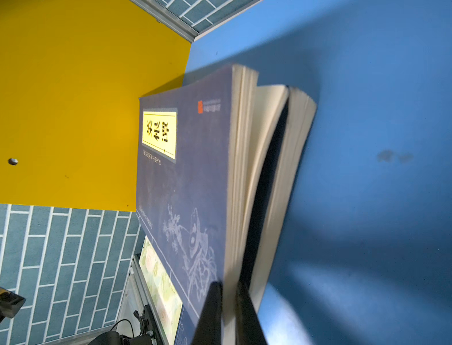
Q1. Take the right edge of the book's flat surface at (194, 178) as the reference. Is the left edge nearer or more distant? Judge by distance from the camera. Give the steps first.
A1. Normal (right, down, forward): [-0.82, 0.01, -0.57]
Result: more distant

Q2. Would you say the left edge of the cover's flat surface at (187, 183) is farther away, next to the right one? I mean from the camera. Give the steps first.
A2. Normal (right, down, forward): [-0.82, 0.01, -0.57]
Result: yes

